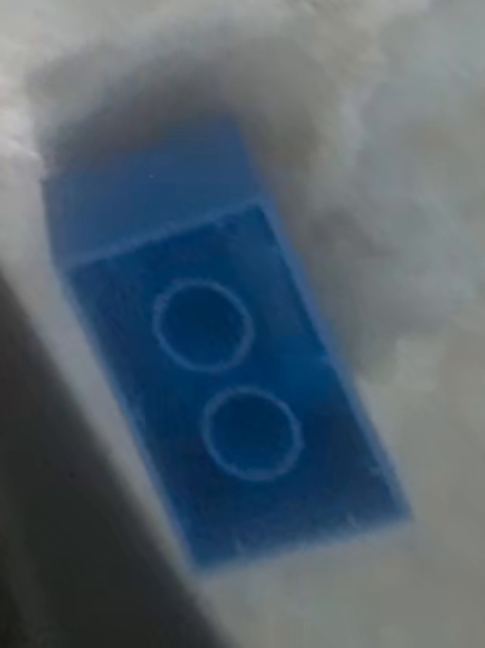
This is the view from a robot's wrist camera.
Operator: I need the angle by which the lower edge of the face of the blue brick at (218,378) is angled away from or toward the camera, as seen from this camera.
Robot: away from the camera by 36°
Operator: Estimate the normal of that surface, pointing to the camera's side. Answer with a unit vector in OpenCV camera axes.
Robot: [0.17, 0.56, -0.81]
